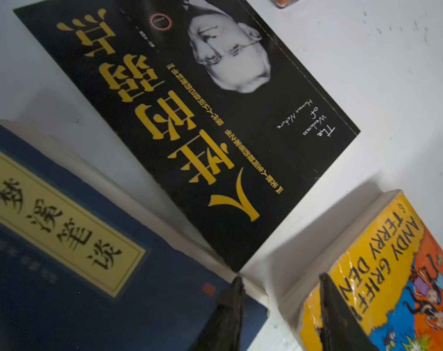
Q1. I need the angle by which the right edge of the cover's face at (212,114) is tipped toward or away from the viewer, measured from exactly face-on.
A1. Toward by 6°

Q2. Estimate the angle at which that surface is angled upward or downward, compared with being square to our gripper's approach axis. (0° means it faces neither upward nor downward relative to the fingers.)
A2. Up by 42°

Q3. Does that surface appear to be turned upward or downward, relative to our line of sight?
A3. Up

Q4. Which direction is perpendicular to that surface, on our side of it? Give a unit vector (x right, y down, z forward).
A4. x=-0.06, y=-0.25, z=-0.97

